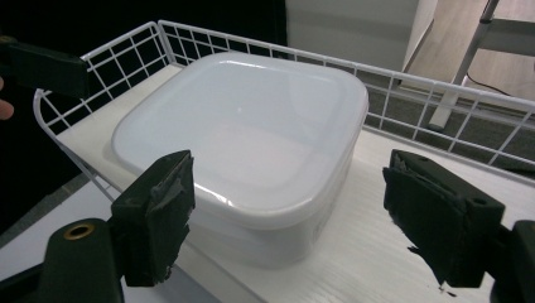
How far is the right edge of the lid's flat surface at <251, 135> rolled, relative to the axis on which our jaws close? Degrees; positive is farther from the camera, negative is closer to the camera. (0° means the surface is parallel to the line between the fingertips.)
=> -7
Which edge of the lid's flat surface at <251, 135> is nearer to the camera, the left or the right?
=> The right edge
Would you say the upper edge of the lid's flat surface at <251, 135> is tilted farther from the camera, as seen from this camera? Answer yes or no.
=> Yes
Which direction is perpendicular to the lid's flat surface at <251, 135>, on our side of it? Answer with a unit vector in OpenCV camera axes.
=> [-0.11, -0.67, -0.73]
